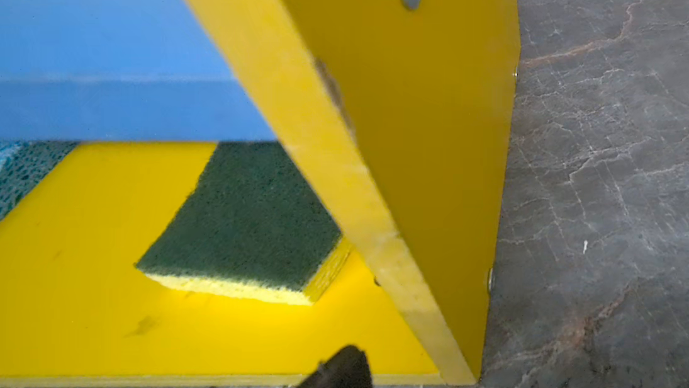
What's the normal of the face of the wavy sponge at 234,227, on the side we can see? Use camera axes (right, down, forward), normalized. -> (-0.42, -0.52, -0.74)
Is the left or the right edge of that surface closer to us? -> right
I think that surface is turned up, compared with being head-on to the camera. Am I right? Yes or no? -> yes
